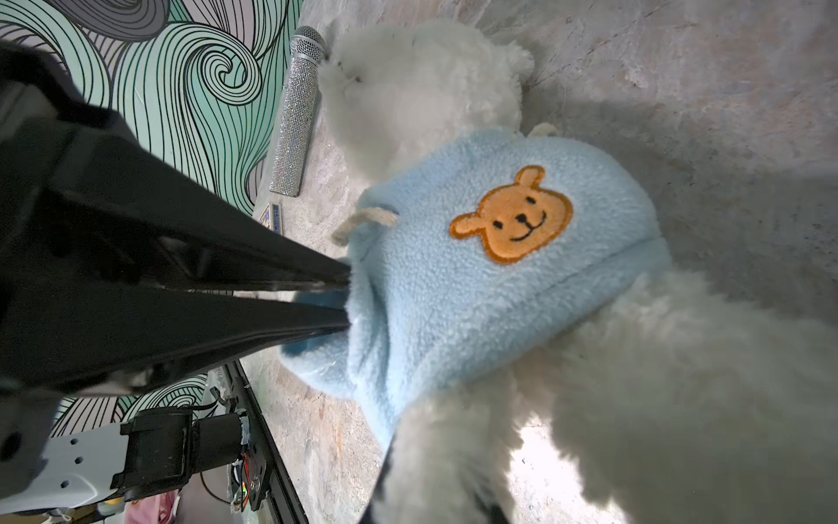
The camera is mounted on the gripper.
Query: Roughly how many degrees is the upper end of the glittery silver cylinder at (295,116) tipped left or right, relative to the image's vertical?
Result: 10° right
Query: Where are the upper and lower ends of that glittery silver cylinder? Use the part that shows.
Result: (311,27) and (282,194)
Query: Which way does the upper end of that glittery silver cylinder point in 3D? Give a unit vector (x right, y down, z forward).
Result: x=0.20, y=-0.98, z=-0.08
